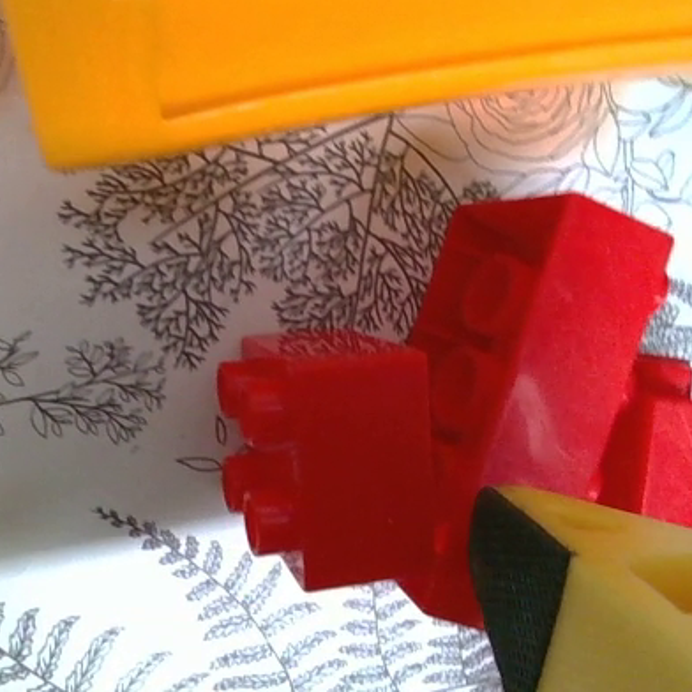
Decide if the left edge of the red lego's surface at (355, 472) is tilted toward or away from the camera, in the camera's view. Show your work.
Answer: Normal (right, down, forward): (0.33, 0.15, -0.93)
Result: Toward the camera
